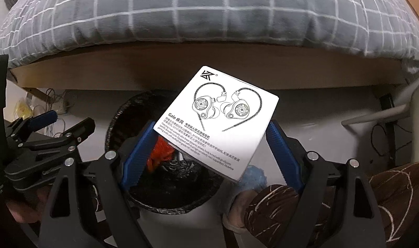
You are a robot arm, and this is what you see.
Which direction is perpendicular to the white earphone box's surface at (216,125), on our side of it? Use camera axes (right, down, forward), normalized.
(-0.04, -0.37, -0.93)
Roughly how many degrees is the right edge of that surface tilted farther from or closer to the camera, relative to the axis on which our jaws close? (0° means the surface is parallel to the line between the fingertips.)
2° closer to the camera.
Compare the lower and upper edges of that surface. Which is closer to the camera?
The lower edge.
